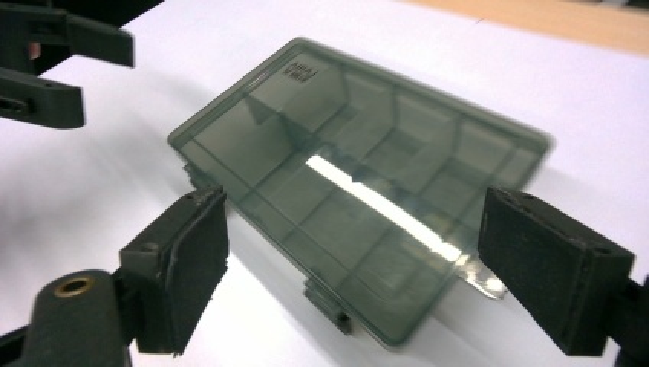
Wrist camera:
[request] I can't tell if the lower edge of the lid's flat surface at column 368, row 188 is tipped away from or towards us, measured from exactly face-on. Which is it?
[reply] towards us
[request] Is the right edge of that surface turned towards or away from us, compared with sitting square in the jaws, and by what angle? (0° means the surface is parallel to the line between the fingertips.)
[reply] 8° towards us
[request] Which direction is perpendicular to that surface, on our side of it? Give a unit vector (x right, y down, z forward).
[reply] (-0.14, -0.60, -0.79)
